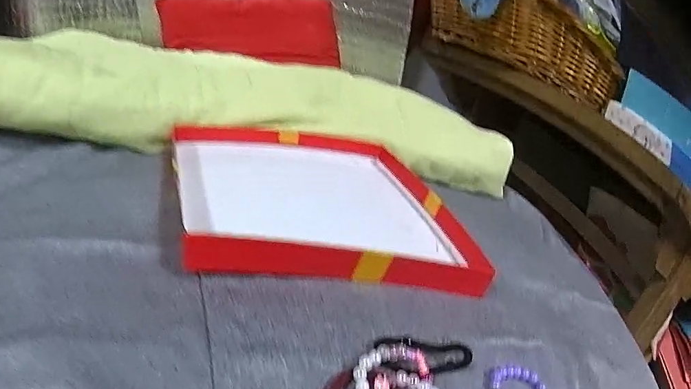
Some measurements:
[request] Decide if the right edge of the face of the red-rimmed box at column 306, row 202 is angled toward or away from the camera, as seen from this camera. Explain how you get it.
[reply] Normal (right, down, forward): x=0.25, y=-0.89, z=-0.38
Result: away
